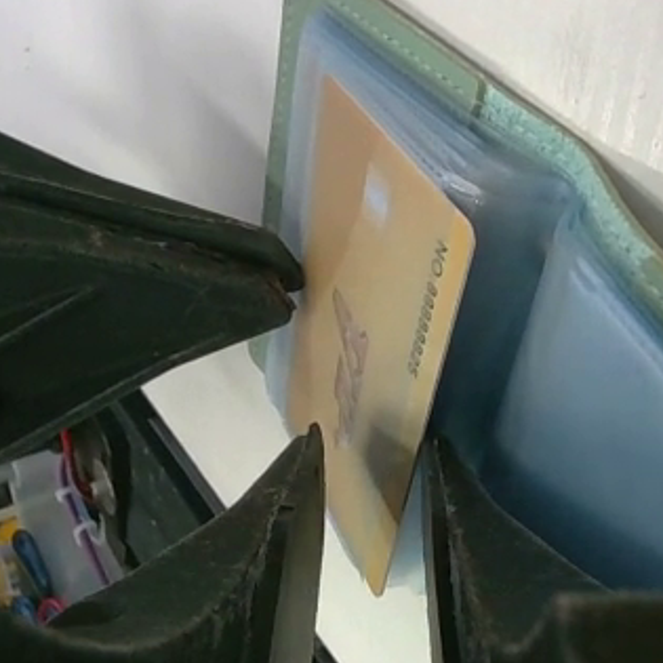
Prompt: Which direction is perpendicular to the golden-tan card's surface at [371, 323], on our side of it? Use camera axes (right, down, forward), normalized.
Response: x=-0.89, y=0.17, z=-0.43

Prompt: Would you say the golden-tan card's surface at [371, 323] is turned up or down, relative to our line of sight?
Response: down

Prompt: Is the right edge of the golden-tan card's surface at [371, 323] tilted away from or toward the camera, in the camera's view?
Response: toward

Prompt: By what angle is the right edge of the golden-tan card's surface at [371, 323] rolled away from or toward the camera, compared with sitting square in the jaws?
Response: toward by 58°

